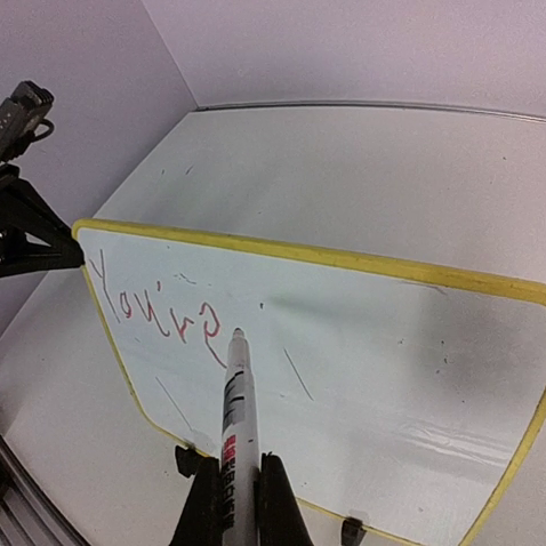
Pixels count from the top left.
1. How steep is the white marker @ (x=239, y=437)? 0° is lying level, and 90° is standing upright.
29 degrees.
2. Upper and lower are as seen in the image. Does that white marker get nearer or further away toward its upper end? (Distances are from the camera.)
Further away.
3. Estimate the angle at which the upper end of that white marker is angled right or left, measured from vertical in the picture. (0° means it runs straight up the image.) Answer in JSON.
{"direction": "none", "degrees": 0}
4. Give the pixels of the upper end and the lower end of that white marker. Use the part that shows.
(x=240, y=329) and (x=239, y=545)
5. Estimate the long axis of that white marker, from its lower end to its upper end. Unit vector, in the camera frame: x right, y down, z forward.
[-0.08, -0.31, 0.95]
